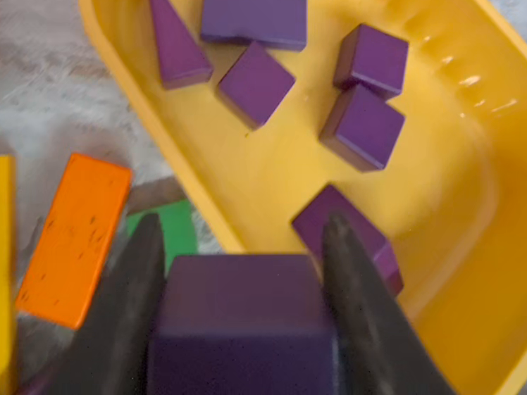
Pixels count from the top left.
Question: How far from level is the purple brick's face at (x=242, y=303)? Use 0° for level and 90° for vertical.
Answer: 73°

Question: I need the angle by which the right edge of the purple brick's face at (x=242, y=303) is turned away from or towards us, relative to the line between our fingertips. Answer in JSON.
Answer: {"direction": "none", "degrees": 0}

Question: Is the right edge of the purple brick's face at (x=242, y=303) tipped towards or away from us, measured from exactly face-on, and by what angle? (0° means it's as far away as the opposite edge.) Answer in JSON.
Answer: {"direction": "towards", "degrees": 1}

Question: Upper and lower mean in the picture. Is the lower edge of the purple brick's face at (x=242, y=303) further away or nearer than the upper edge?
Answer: nearer

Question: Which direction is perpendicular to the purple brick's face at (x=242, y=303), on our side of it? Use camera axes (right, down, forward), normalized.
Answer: [0.00, -0.95, -0.31]

